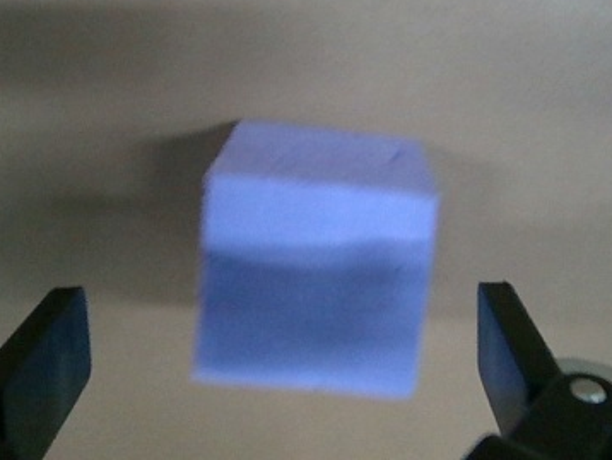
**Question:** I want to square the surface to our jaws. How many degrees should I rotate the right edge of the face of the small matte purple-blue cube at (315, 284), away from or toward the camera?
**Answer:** Turn it 1 deg toward the camera.

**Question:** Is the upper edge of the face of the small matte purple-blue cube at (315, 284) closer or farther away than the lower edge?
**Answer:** Closer.

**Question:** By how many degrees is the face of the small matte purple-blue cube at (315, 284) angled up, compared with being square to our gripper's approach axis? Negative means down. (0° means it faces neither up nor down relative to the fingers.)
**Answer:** -1

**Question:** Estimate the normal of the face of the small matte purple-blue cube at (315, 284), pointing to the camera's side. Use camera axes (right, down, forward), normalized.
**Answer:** x=-0.01, y=0.38, z=-0.92

